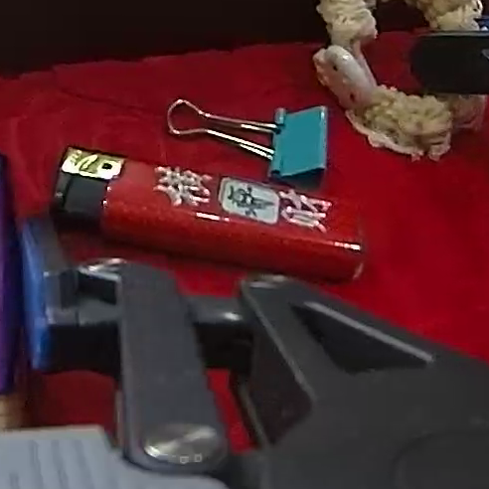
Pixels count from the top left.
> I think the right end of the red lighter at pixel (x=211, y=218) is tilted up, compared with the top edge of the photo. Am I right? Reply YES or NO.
NO
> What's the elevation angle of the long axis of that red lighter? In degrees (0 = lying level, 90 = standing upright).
0°
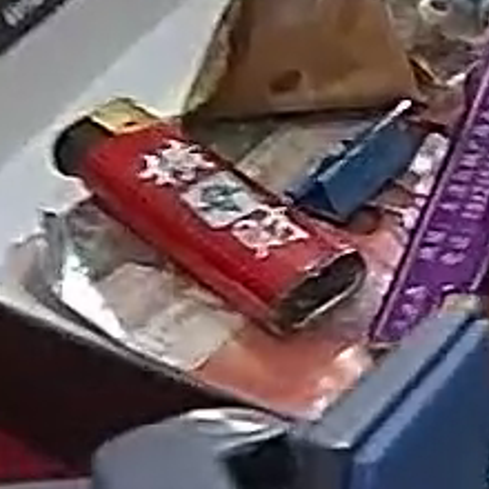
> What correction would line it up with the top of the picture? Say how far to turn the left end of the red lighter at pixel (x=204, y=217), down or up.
Turn it down by 35°
